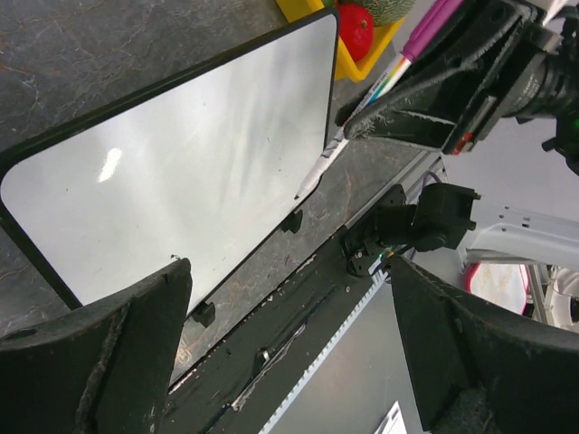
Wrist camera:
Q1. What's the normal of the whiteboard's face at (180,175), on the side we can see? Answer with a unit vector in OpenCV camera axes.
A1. [0.82, 0.43, -0.37]

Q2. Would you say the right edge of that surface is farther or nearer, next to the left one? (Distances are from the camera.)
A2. Farther.

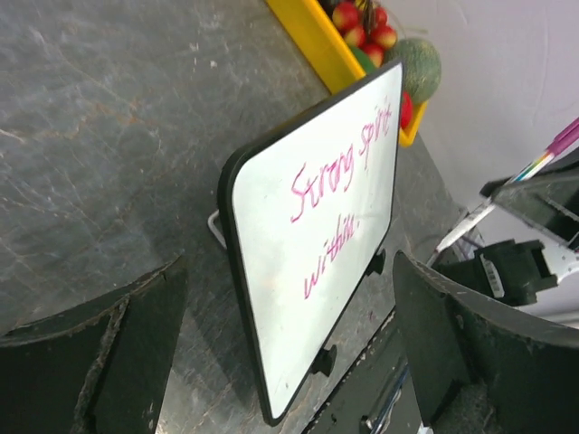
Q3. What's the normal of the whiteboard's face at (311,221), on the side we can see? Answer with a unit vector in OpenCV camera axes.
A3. [0.87, 0.20, -0.45]

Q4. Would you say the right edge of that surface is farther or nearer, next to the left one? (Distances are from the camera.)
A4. Farther.

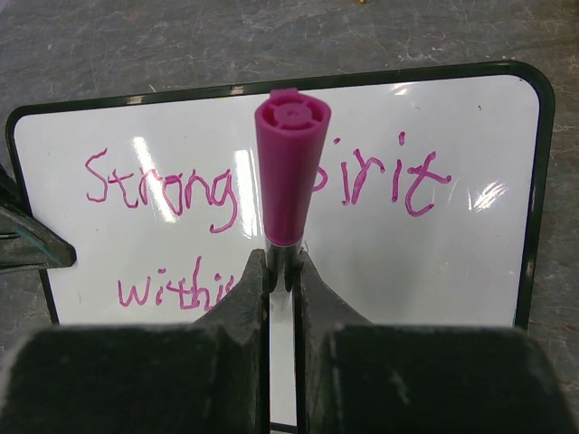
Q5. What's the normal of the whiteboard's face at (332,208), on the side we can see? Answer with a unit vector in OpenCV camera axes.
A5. [-0.26, 0.24, -0.94]

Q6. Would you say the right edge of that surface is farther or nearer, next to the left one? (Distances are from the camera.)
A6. Nearer.

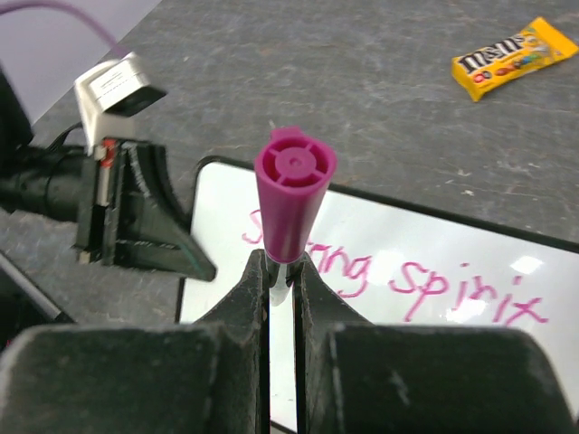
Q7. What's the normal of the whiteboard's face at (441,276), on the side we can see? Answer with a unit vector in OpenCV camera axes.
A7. [-0.36, 0.15, -0.92]

